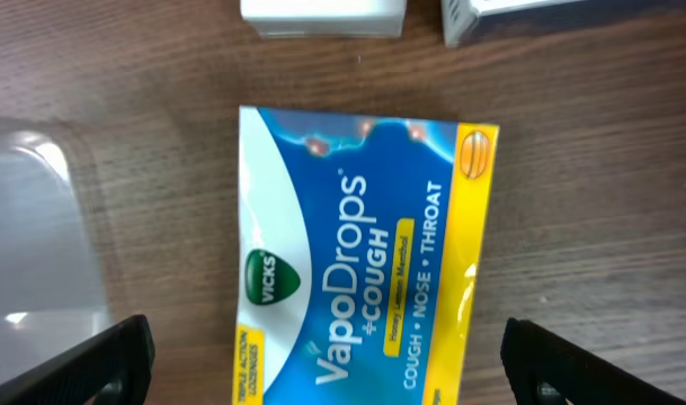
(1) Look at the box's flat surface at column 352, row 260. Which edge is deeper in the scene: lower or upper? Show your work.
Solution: Normal (right, down, forward): x=-0.05, y=0.15, z=-0.99
Result: The lower edge
